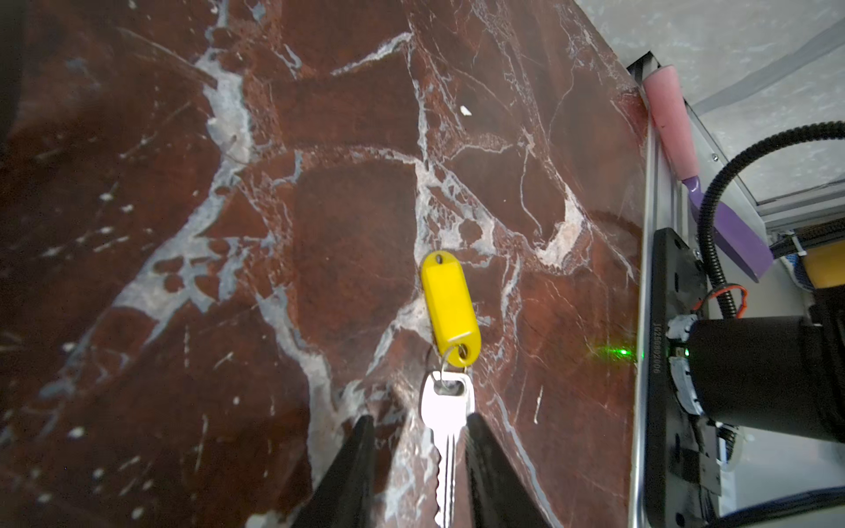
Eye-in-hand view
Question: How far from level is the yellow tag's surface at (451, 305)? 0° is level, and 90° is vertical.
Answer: 5 degrees

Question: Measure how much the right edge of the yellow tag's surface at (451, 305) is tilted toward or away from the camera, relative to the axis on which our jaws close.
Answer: away by 25 degrees

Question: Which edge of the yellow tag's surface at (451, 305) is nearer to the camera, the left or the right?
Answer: left

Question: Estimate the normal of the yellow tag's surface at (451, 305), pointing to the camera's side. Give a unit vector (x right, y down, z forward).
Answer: x=0.44, y=-0.28, z=-0.85

